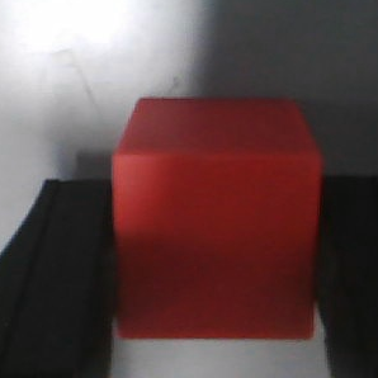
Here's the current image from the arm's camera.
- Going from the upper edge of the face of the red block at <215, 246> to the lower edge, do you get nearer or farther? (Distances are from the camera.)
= Farther.
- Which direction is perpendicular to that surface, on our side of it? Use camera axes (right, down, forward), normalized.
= x=-0.03, y=0.40, z=-0.92
